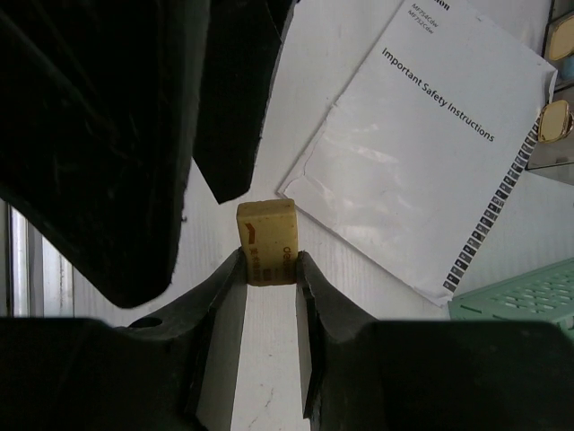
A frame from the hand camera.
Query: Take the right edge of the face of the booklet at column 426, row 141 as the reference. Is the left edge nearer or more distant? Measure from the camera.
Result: Nearer
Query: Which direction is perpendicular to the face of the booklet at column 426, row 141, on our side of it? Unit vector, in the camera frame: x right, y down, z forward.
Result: (0.17, -0.06, -0.98)
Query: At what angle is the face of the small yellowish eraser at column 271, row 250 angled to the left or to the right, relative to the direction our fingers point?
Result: To the right by 2°
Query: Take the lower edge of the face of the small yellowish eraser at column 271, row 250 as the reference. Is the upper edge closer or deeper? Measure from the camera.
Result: Closer
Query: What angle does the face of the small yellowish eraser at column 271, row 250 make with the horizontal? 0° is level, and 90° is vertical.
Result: 34°
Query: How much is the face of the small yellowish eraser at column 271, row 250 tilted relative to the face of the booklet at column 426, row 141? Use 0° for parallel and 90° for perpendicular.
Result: 35°
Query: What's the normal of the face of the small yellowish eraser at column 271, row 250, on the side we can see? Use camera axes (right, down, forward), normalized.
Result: (0.03, 0.51, -0.86)
